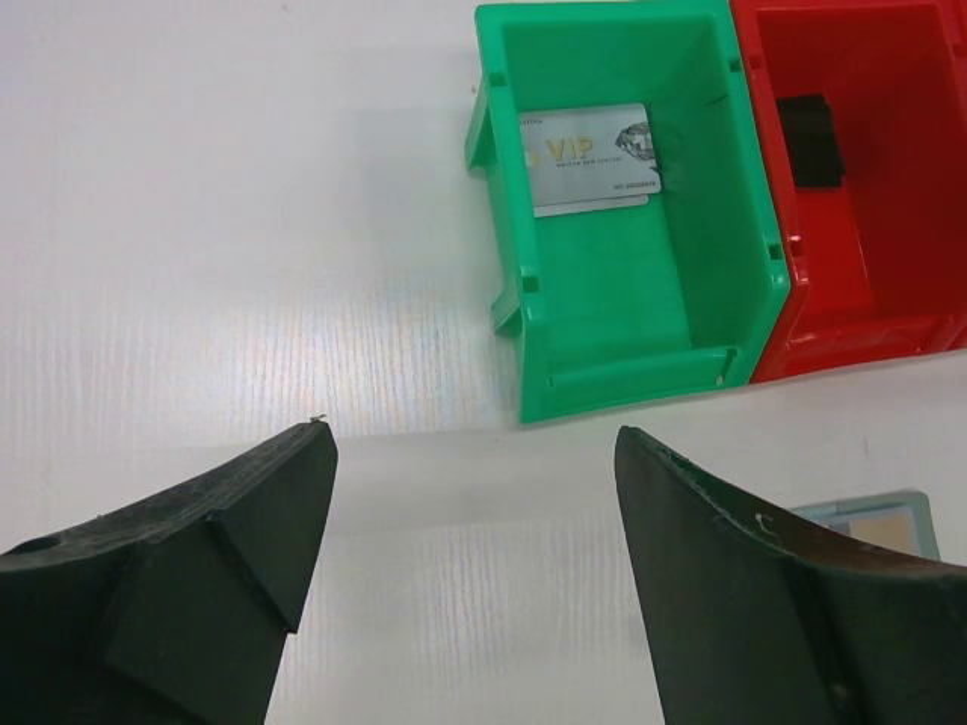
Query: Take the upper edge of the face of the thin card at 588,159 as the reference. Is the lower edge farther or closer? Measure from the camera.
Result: Closer.
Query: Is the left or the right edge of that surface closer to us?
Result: Left.
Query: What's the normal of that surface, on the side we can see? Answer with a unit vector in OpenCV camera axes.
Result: (0.13, -0.08, -0.99)
